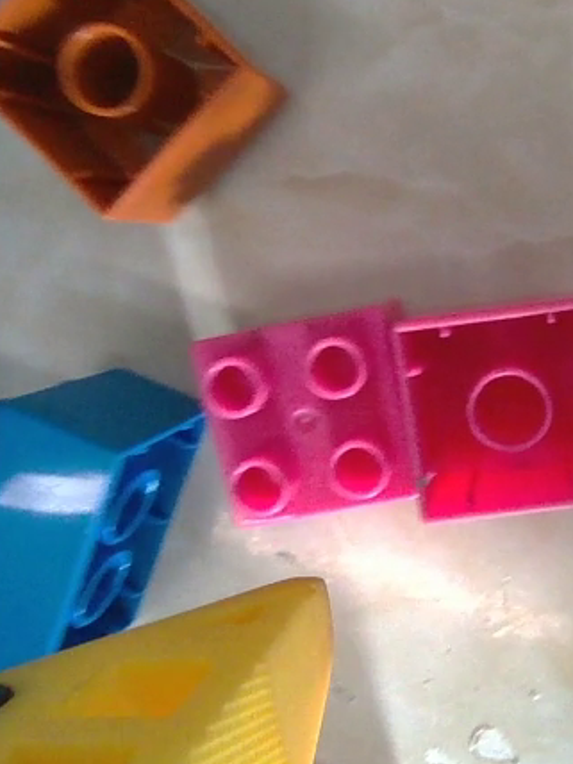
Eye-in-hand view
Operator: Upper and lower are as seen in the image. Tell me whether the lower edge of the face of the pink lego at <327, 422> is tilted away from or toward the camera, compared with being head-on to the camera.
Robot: Away.
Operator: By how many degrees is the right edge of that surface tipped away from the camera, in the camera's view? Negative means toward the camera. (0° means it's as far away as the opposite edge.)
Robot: -15
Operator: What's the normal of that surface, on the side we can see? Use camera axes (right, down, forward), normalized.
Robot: (-0.32, 0.14, -0.94)
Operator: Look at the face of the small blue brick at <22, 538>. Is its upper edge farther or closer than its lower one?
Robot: Closer.
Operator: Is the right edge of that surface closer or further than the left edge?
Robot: Closer.
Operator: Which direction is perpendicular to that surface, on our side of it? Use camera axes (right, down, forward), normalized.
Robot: (-0.29, 0.17, -0.94)
